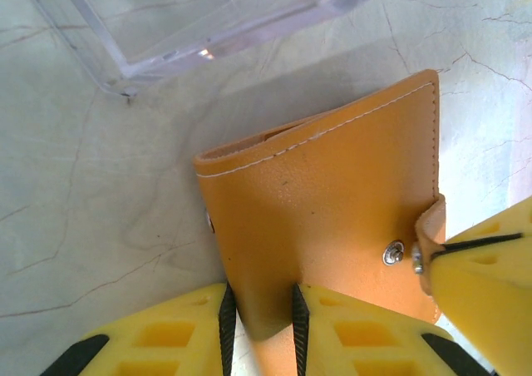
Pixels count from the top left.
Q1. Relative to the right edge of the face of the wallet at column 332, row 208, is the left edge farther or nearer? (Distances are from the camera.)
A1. Nearer

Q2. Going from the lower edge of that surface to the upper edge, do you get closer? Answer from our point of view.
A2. Yes

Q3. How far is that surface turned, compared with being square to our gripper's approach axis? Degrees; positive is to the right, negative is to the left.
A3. 28

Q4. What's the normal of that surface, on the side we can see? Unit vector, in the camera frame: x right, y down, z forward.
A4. (0.47, 0.29, -0.83)

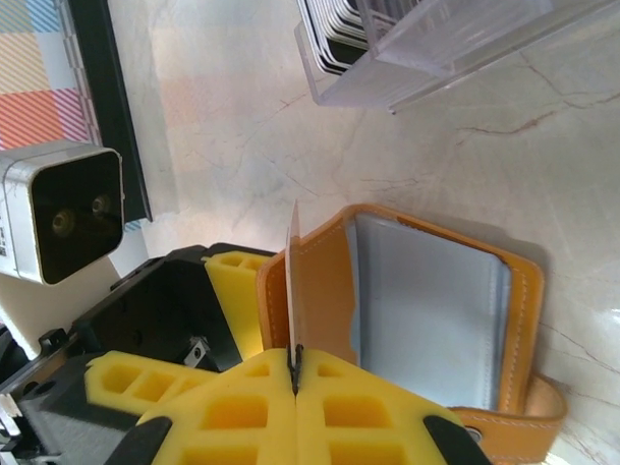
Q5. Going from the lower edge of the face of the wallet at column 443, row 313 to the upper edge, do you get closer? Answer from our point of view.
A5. Yes

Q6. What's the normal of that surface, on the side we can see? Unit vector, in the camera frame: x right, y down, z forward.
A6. (-0.71, 0.22, -0.66)

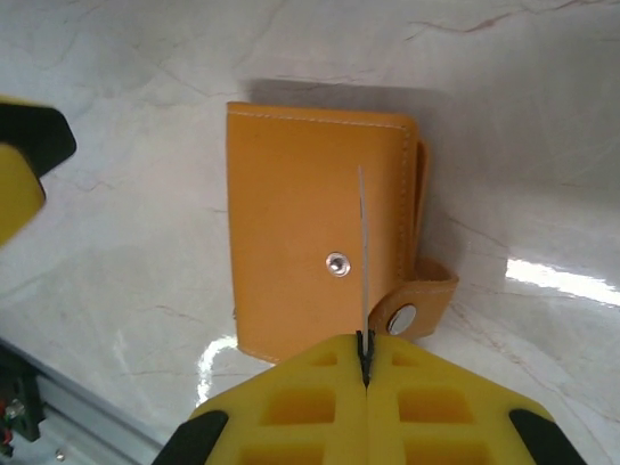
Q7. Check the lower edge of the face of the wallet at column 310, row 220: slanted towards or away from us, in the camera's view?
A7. Away

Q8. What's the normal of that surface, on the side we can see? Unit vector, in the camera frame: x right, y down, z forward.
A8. (-0.55, 0.33, -0.77)

